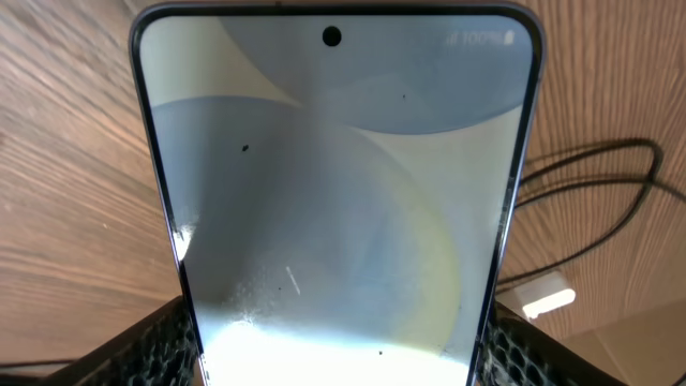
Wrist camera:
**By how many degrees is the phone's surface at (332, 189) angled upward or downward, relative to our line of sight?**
Down by 22°

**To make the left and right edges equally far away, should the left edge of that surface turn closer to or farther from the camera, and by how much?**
Turn it closer to the camera by 4°

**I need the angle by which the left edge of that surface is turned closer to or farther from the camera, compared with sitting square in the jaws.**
Farther by 2°

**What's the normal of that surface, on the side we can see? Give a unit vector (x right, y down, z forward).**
x=-0.05, y=0.38, z=-0.92

